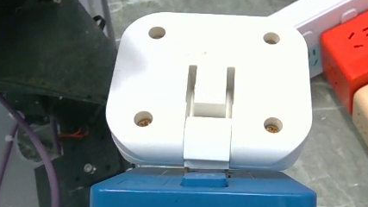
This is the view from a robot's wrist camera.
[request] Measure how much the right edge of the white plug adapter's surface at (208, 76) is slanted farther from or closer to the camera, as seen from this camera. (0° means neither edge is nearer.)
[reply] closer by 4 degrees
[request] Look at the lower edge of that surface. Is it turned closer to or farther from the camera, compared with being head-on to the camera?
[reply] closer
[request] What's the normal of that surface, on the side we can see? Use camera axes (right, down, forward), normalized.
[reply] (-0.12, -0.54, -0.83)
